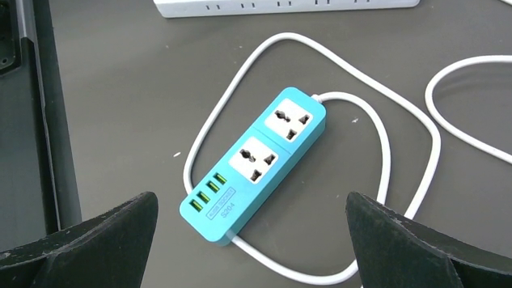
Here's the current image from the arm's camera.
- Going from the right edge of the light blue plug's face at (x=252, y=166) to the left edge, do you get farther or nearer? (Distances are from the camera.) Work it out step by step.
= Normal (right, down, forward): x=-0.13, y=-0.37, z=-0.92
Result: Farther
